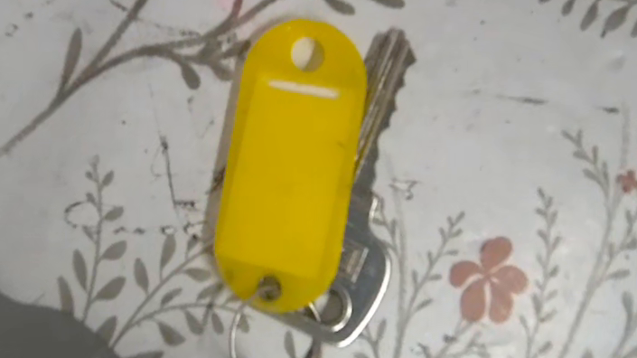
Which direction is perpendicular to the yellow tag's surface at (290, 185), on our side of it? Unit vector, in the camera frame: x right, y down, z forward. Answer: x=0.17, y=-0.11, z=-0.98
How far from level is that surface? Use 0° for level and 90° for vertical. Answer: 4°
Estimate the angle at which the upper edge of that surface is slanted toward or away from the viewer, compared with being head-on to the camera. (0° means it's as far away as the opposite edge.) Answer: 6° away from the viewer
